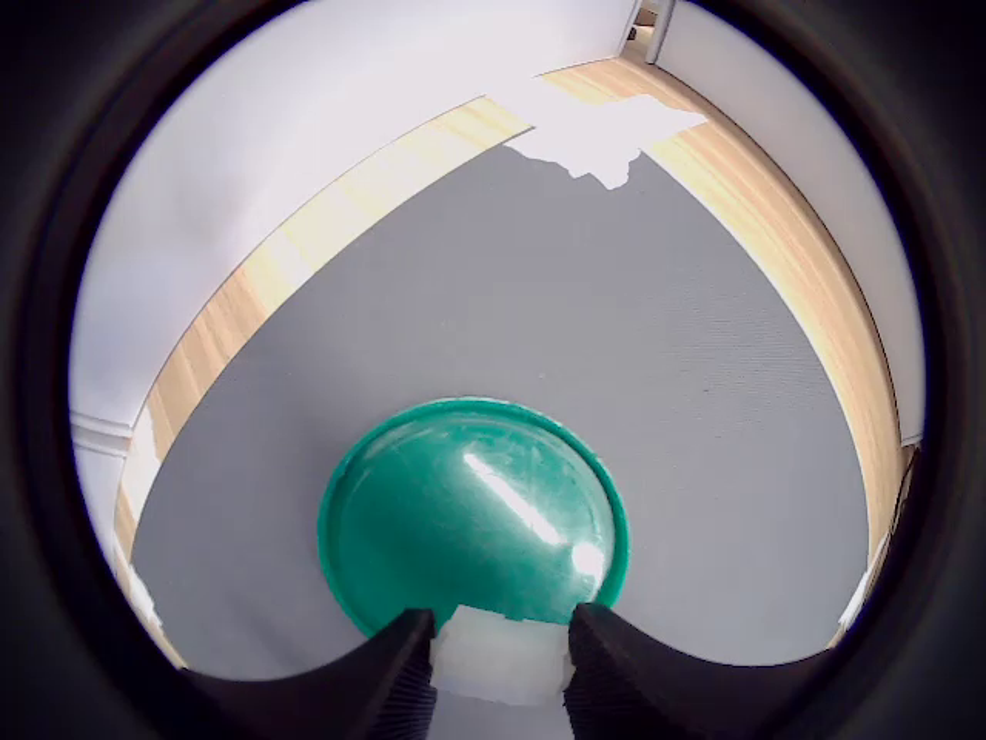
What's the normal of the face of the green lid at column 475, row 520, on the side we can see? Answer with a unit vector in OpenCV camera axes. [0.02, -0.21, -0.98]
